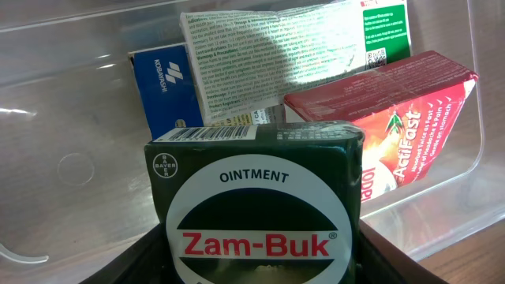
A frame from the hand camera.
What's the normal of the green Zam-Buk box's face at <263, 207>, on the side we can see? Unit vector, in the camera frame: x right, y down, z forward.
[-0.10, 0.20, -0.97]
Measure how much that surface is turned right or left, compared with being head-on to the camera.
4° left
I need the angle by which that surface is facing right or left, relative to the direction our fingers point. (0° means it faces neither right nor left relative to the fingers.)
5° left
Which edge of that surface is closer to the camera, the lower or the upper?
the upper edge
